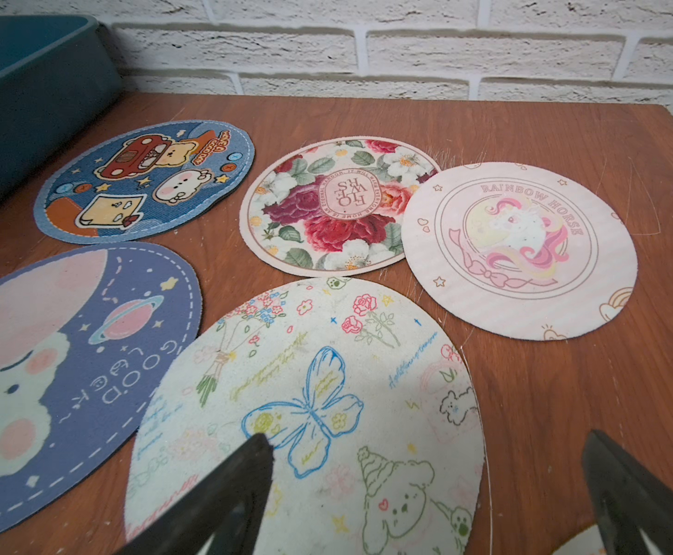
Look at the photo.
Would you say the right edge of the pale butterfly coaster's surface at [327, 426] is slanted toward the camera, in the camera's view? Yes.
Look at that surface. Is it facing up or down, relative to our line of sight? Up.
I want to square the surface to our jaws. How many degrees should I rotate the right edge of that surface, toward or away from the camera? Turn it 1° away from the camera.
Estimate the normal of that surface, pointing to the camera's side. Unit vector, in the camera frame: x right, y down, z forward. (-0.24, -0.61, -0.75)
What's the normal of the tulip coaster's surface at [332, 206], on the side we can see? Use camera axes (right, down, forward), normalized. (-0.23, -0.62, -0.75)
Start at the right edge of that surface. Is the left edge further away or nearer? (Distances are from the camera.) Further away.
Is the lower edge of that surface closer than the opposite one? Yes.
